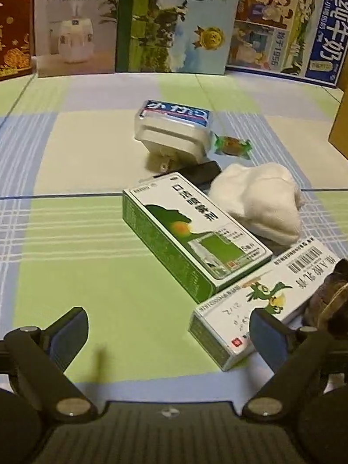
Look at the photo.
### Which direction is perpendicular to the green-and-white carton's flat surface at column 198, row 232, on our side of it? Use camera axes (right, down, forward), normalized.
(0.10, -0.72, -0.69)

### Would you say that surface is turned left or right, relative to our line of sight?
Right

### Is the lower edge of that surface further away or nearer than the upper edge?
Nearer

